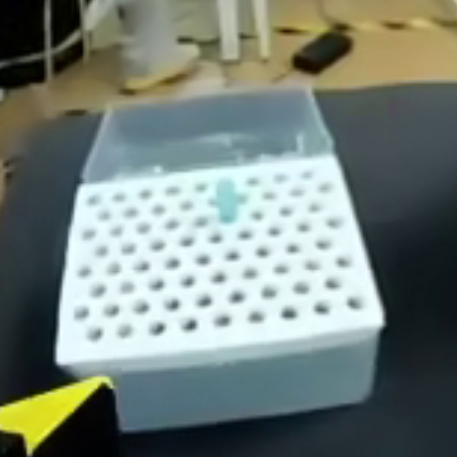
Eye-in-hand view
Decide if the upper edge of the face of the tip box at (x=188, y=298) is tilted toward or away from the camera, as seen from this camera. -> Away from the camera.
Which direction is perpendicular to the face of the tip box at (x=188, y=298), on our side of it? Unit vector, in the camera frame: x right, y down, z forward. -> [-0.09, -0.69, -0.72]
